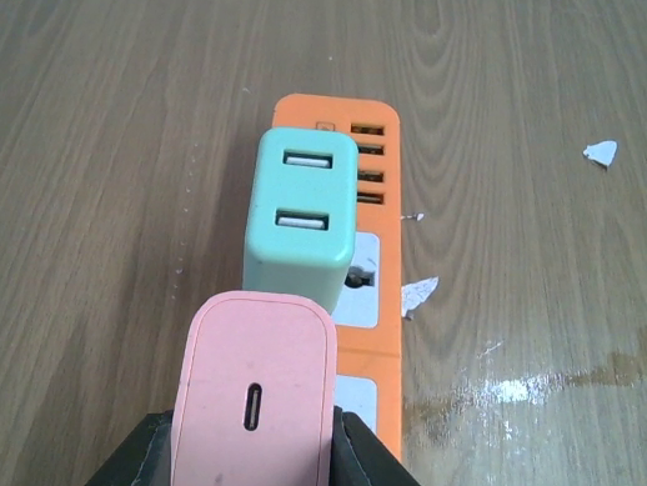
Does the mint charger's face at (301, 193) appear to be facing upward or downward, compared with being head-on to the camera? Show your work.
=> Normal (right, down, forward): x=0.13, y=-0.49, z=-0.86
Result: Upward
